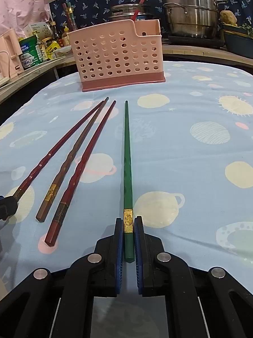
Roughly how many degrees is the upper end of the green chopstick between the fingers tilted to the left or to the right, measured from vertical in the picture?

1° left

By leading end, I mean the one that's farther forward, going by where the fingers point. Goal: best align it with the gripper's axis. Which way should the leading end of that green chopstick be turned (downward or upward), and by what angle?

turn it 33° down

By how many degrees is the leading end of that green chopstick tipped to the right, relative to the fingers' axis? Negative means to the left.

-1

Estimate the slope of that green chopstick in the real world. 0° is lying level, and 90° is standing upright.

2°

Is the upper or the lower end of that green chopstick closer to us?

lower

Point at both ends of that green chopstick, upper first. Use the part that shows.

column 126, row 100 and column 129, row 262

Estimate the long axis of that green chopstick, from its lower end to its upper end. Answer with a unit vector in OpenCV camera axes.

(-0.01, -0.69, 0.72)

